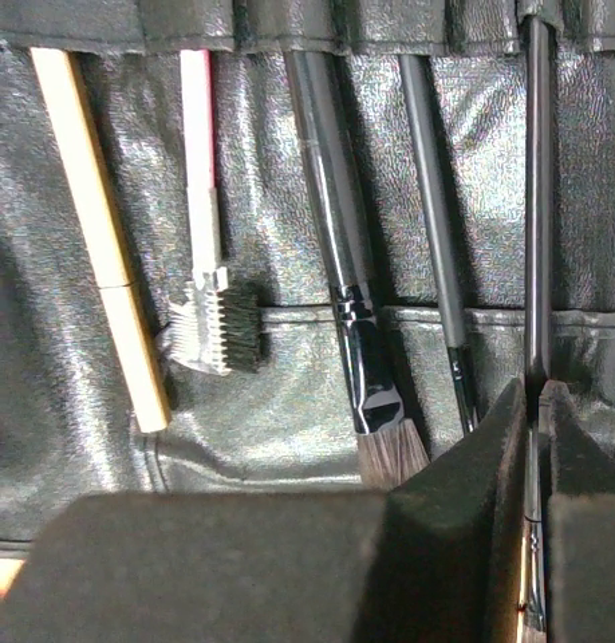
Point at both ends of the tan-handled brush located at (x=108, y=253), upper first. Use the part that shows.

(x=50, y=49) and (x=156, y=431)

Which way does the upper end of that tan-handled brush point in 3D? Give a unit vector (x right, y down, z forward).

[-0.15, -0.95, -0.29]

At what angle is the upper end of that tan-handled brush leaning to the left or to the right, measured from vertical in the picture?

Left by 16°

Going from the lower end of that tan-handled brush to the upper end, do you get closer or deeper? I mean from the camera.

Closer

